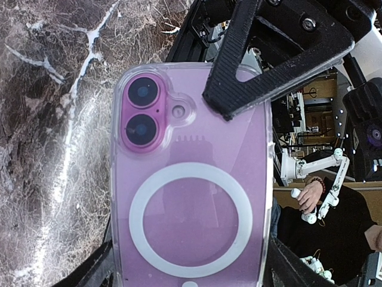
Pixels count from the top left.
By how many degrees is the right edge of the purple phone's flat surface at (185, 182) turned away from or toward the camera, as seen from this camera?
1° away
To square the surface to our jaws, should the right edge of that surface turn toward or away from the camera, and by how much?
Turn it 2° toward the camera
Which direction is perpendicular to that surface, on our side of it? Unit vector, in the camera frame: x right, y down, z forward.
(0.04, -0.07, -1.00)
